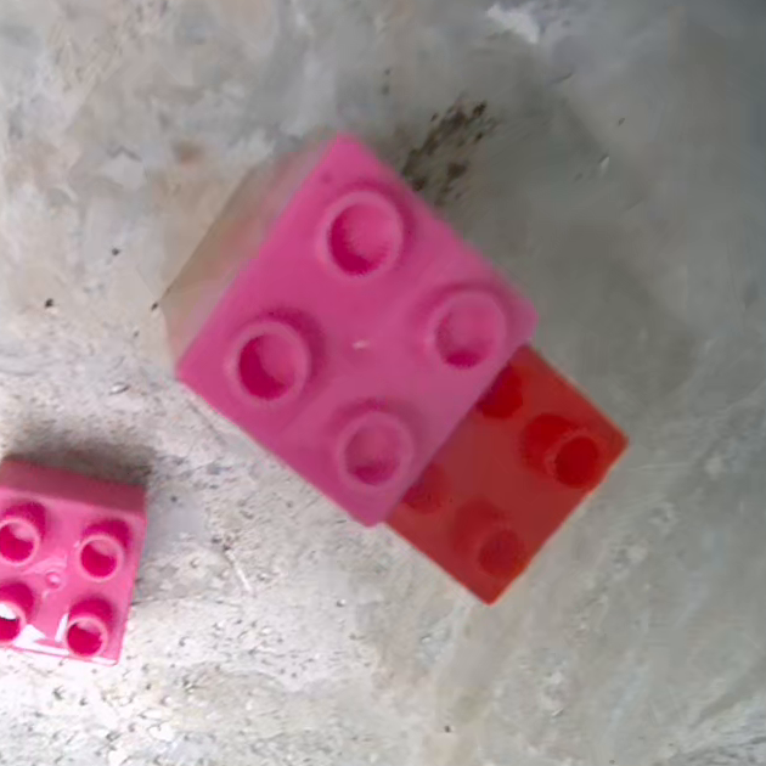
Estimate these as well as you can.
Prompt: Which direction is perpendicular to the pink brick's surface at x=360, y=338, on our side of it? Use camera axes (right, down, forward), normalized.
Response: x=0.24, y=0.17, z=-0.95

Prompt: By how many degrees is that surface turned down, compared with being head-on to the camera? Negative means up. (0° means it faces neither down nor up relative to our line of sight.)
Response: 7

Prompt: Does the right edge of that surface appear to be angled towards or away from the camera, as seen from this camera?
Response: away

